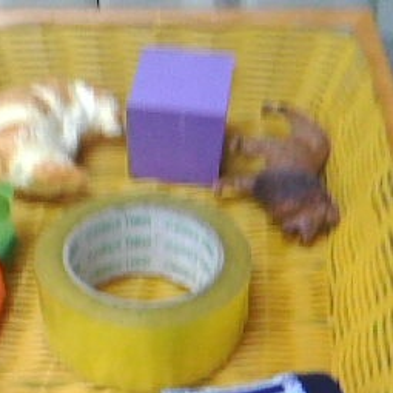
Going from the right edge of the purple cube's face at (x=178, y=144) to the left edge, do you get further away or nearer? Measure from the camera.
further away
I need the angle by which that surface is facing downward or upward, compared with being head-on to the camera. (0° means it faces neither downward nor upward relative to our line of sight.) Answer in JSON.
{"direction": "down", "degrees": 40}
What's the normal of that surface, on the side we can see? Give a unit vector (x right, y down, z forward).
[-0.13, 0.69, -0.71]
